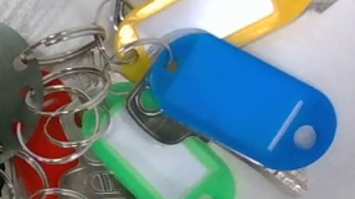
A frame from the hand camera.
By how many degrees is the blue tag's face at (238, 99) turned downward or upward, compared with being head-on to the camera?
3 degrees up
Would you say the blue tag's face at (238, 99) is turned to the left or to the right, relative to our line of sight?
Right
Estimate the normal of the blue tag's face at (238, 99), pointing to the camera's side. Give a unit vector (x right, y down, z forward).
x=0.18, y=-0.05, z=-0.98
